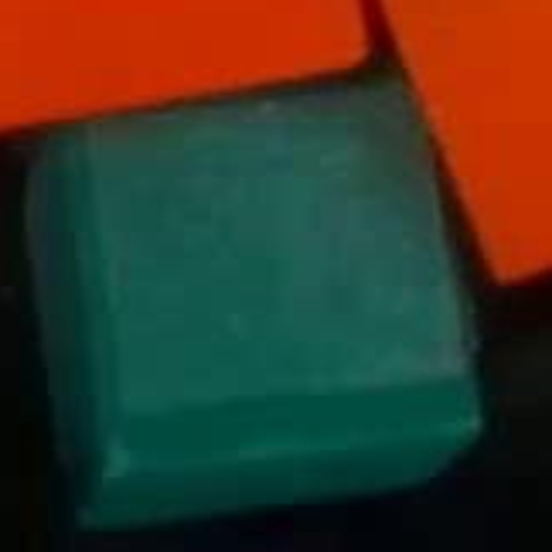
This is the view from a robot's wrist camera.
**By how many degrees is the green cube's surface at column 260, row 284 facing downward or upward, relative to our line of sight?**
Up by 4°.

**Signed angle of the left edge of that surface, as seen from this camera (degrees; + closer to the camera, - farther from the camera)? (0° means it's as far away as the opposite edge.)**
4

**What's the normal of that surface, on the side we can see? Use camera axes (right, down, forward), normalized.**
x=0.07, y=-0.08, z=-0.99

